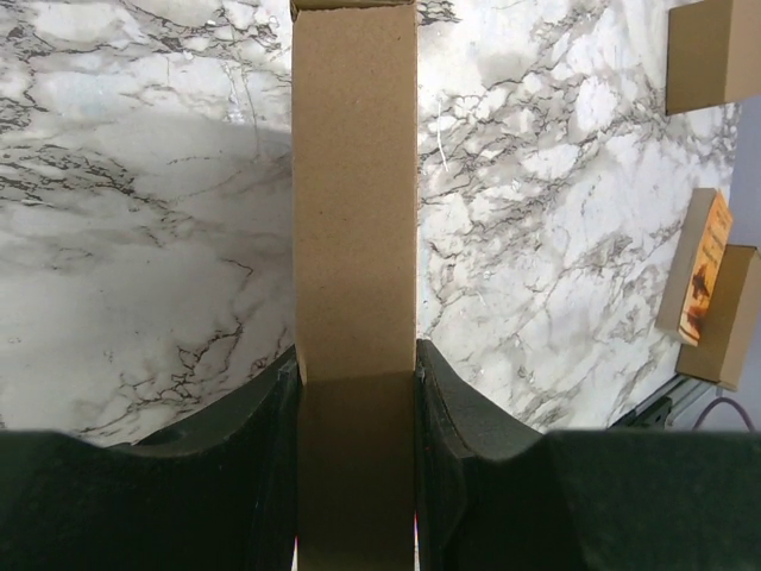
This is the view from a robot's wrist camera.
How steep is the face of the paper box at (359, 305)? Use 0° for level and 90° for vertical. 40°
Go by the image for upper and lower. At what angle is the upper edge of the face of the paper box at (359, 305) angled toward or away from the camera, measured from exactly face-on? 6° toward
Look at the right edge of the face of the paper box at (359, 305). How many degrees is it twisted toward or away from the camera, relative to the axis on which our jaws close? 0°
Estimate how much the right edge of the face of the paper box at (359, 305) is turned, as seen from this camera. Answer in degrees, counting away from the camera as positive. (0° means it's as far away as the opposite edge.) -3
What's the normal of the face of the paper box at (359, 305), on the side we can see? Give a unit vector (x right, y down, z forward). x=-0.01, y=0.05, z=-1.00
